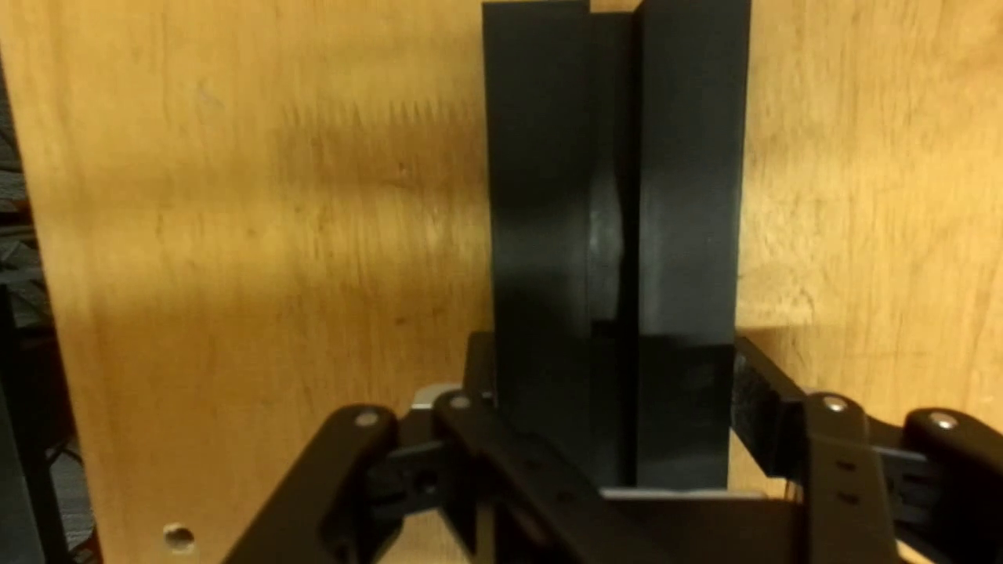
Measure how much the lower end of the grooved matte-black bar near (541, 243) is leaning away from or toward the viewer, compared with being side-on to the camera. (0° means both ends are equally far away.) Away by 7 deg
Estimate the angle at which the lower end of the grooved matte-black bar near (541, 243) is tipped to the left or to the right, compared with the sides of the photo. Right by 1 deg
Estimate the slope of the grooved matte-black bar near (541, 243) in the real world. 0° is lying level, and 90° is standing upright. 1 deg
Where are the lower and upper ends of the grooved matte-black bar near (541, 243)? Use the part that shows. (545, 472) and (536, 0)
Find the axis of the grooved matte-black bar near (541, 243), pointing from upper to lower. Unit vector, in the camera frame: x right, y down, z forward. [0.03, 0.98, 0.18]
